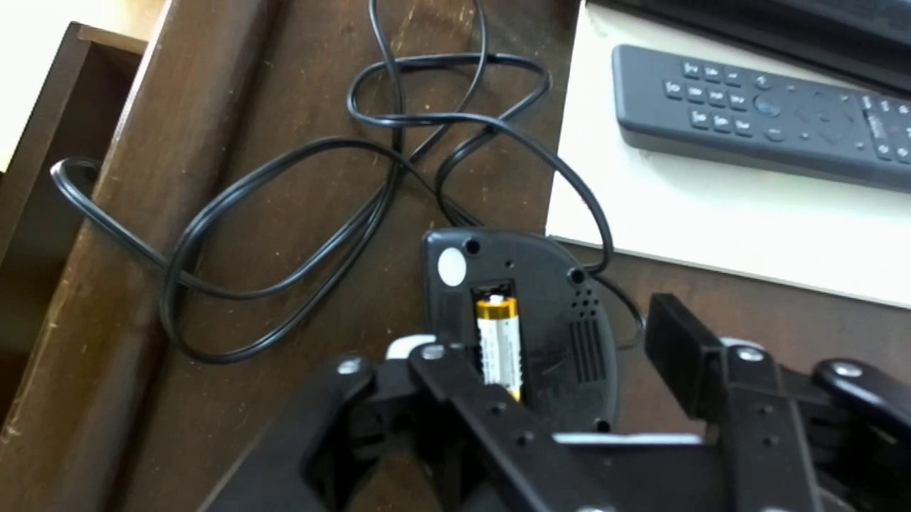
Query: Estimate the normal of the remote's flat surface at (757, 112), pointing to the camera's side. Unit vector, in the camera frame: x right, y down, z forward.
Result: [0.15, -0.40, -0.91]
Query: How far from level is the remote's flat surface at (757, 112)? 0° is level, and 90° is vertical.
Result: 15 degrees
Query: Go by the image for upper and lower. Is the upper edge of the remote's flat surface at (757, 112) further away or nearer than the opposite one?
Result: further away
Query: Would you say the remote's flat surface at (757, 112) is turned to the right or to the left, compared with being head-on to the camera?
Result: to the right
